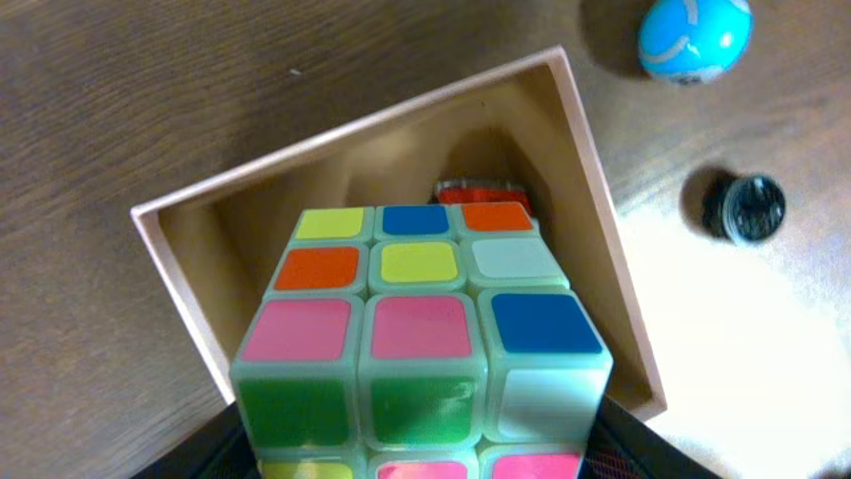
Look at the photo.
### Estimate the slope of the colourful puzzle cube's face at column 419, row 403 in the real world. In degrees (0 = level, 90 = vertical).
22°.

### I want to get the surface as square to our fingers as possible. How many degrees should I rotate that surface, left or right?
Turn it 2° left.

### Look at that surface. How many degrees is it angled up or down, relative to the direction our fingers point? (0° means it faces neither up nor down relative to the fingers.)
1° down.

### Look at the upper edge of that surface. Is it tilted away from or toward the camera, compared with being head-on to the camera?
Toward the camera.

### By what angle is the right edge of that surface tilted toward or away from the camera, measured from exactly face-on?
1° away from the camera.

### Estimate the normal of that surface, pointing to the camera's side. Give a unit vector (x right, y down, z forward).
[0.02, 0.46, -0.89]

